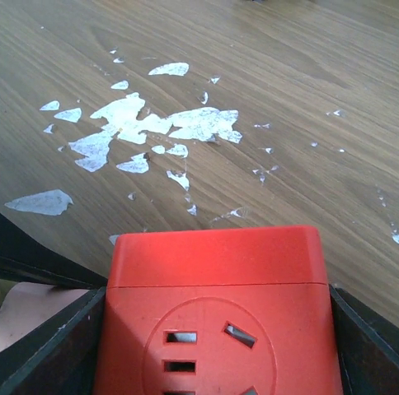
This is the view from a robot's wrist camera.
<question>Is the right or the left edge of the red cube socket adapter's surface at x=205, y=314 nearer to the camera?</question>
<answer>the right edge</answer>
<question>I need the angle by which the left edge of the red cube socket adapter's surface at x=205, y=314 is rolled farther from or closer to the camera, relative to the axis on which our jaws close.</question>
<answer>8° farther from the camera</answer>
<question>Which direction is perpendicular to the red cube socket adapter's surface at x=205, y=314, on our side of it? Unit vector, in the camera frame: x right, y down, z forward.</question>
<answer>[-0.19, -0.43, -0.88]</answer>
